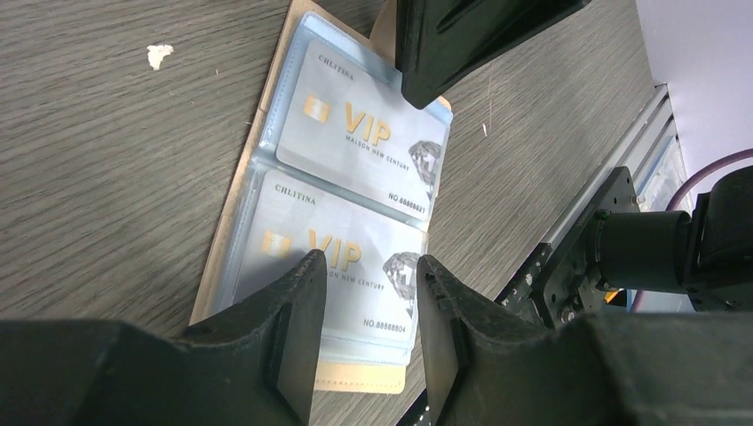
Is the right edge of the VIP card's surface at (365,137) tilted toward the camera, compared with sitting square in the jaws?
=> No
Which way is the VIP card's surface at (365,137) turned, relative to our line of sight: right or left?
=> Right
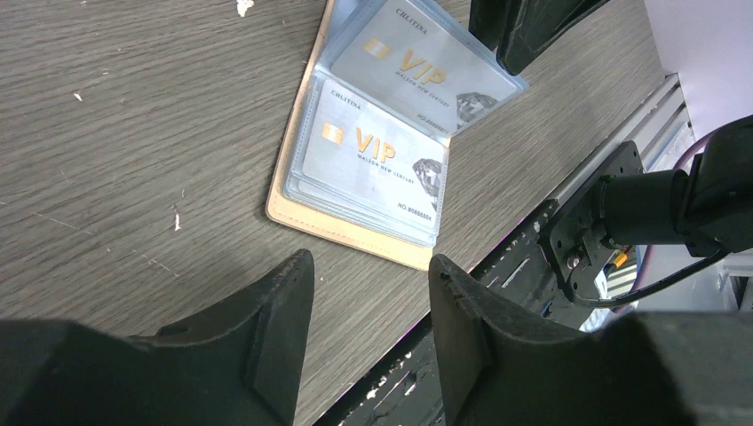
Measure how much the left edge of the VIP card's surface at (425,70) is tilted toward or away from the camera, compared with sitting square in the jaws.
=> Away by 7°
